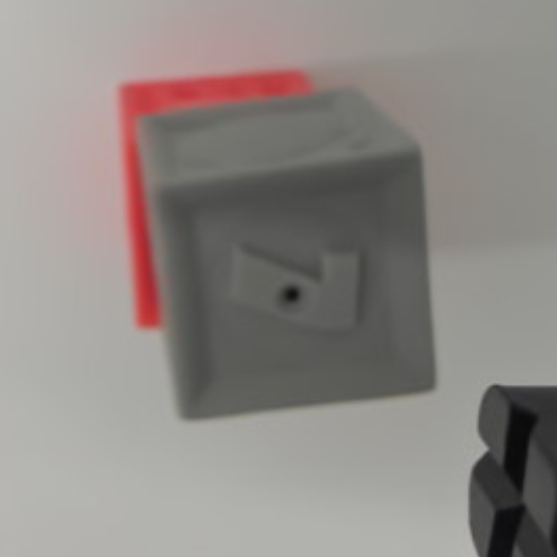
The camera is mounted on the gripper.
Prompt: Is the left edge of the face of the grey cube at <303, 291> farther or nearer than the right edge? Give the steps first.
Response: Normal (right, down, forward): x=0.18, y=0.38, z=-0.91
Result: nearer

